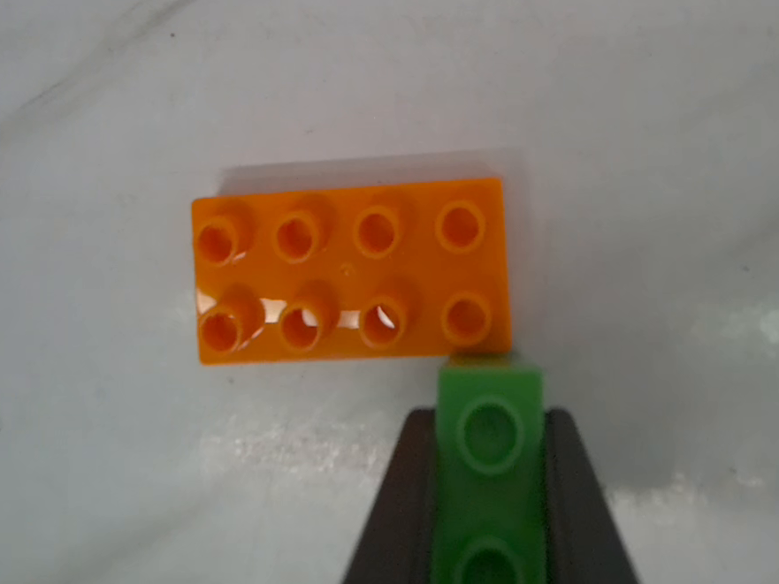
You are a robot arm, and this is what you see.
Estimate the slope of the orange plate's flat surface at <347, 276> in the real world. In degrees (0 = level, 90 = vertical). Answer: 0°
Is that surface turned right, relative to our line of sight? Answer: no
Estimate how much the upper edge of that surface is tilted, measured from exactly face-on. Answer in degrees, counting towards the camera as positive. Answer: 13
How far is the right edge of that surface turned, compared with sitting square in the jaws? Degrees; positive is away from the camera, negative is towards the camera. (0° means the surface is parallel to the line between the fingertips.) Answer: -5
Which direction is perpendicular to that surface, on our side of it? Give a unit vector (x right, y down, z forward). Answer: x=-0.24, y=0.24, z=-0.94
